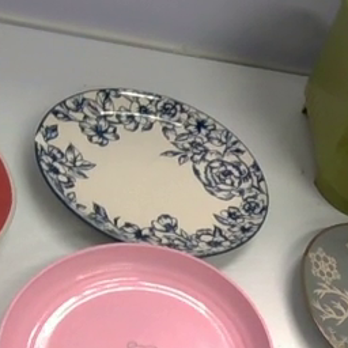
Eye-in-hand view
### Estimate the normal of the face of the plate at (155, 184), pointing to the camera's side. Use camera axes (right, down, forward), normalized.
[0.26, -0.69, -0.68]

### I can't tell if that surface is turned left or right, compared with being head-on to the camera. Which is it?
Right.

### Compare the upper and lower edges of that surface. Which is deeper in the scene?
Upper.

